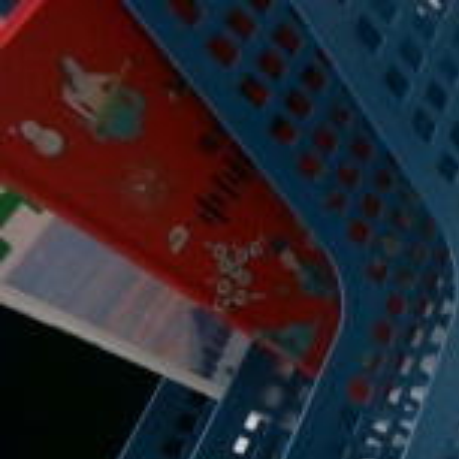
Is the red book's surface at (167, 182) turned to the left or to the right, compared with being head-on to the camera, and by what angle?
To the right by 32°.
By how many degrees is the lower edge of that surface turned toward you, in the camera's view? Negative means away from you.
2
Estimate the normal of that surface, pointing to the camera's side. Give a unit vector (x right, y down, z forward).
[0.58, 0.00, -0.81]
